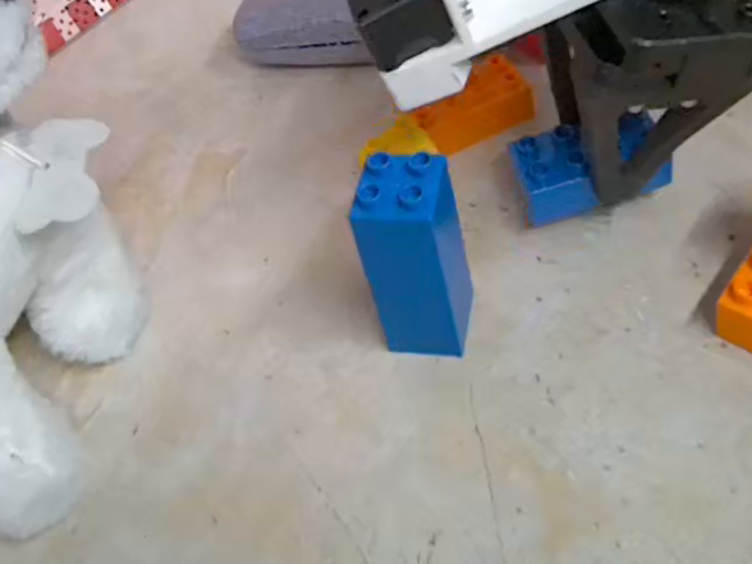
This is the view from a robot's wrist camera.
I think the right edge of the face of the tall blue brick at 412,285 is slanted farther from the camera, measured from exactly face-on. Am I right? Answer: No
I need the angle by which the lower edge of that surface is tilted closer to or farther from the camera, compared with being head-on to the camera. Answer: 51° farther from the camera
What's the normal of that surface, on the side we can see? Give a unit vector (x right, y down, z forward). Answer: x=-0.18, y=0.77, z=-0.61
